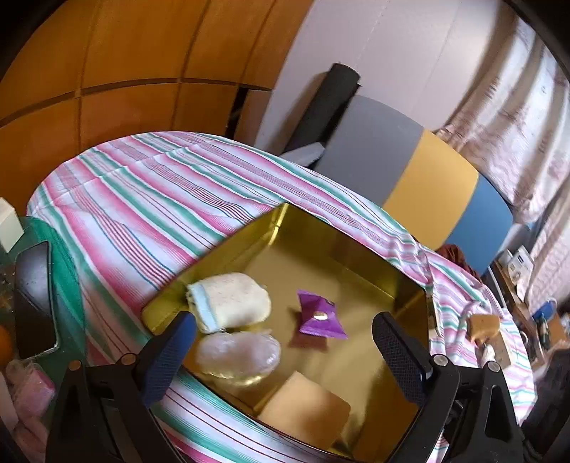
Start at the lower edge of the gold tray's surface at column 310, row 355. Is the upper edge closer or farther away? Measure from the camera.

farther away

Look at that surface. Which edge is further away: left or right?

right

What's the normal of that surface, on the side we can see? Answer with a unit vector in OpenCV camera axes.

(0.32, -0.74, -0.59)

